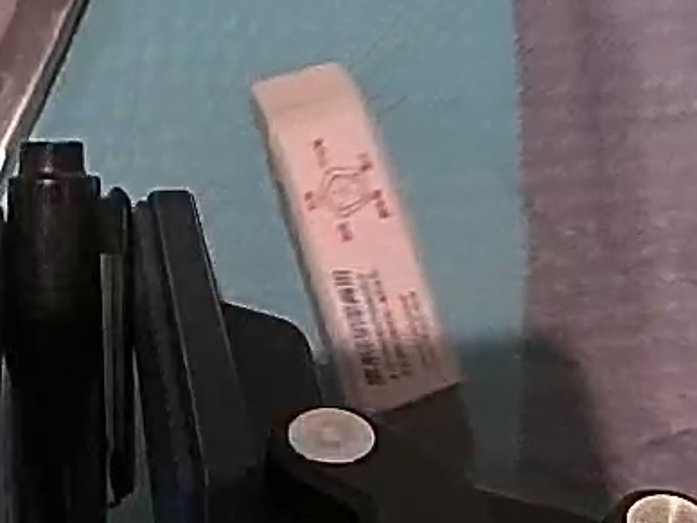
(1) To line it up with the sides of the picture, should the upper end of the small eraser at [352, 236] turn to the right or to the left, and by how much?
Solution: Turn it 18 deg right.
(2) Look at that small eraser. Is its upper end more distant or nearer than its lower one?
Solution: More distant.
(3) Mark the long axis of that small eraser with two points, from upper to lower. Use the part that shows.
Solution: [296, 67] and [405, 404]
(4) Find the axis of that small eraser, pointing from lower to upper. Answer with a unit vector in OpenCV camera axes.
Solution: [-0.30, -0.93, 0.22]
